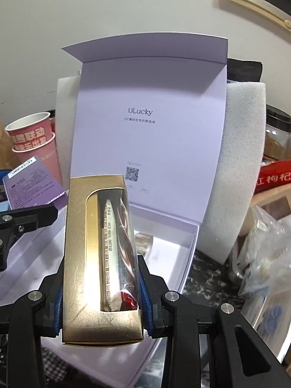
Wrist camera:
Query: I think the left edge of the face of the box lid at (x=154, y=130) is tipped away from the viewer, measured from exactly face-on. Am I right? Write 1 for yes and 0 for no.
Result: 1
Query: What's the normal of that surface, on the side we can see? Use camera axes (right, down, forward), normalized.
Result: (-0.31, 0.20, -0.93)
